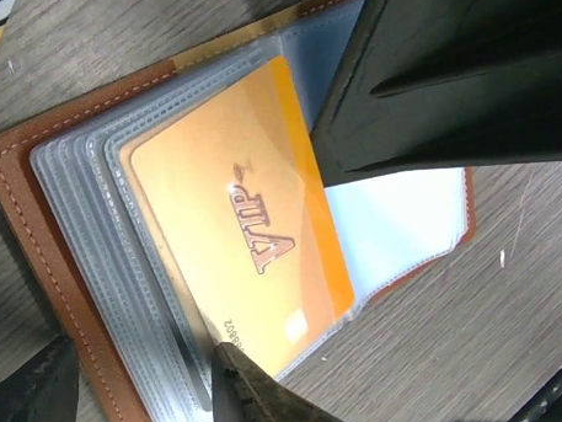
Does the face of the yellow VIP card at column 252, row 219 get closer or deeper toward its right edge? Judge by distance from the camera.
deeper
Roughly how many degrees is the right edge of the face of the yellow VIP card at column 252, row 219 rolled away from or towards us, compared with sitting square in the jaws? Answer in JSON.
{"direction": "away", "degrees": 29}
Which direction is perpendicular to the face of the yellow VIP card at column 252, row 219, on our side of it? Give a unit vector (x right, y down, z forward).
[0.68, 0.09, -0.73]
